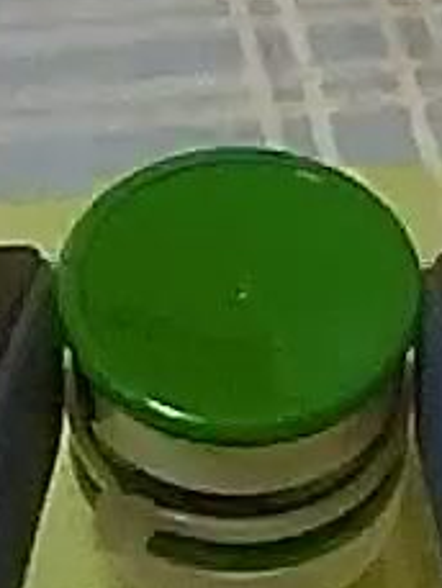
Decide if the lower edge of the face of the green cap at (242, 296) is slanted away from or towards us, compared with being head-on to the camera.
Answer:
towards
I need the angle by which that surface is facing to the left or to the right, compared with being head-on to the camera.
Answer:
left by 2°
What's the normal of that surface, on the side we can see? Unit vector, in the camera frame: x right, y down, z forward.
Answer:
[-0.04, -0.60, -0.80]
